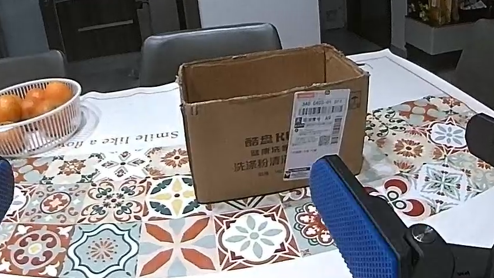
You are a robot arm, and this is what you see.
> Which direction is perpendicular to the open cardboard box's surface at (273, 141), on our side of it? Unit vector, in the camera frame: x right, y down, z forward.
(0.17, 0.51, -0.84)
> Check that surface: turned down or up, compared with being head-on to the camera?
down
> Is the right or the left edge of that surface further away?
right
